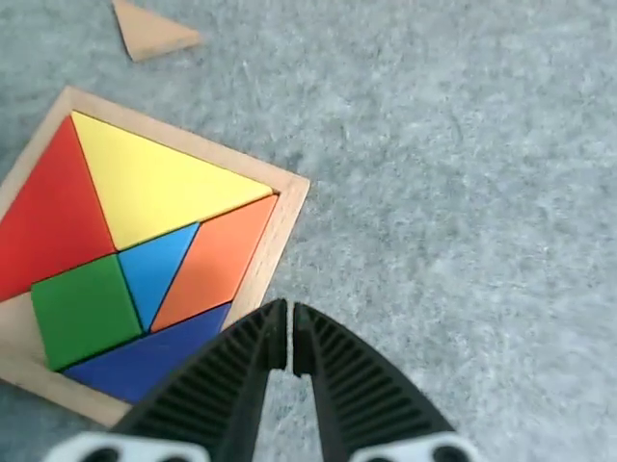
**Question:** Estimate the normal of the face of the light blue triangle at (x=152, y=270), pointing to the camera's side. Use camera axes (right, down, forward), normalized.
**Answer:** (0.06, -0.26, -0.96)

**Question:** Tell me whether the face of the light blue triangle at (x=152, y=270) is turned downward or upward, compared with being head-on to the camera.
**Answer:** Upward.

